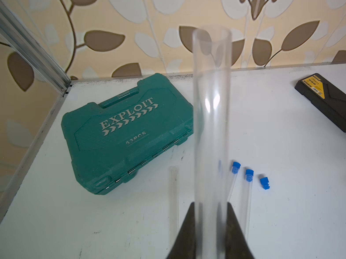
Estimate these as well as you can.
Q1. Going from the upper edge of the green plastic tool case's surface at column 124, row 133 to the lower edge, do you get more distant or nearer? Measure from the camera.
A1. nearer

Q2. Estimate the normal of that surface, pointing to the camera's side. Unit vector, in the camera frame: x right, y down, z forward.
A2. [-0.17, -0.56, -0.81]

